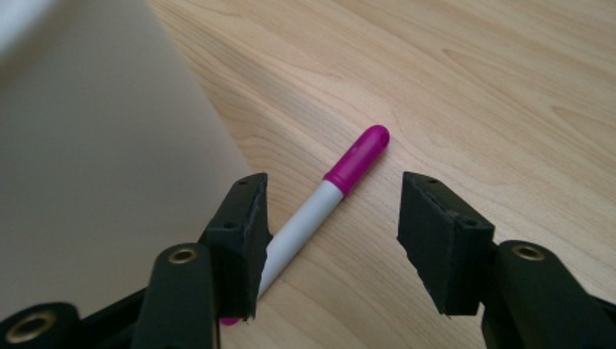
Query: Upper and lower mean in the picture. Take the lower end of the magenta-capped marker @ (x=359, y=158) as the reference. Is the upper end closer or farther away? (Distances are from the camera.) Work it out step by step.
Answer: Ends: upper (x=385, y=128); lower (x=335, y=187)
Axis, lower to upper (right, down, forward): (0.65, -0.73, 0.23)
Result: Farther away.
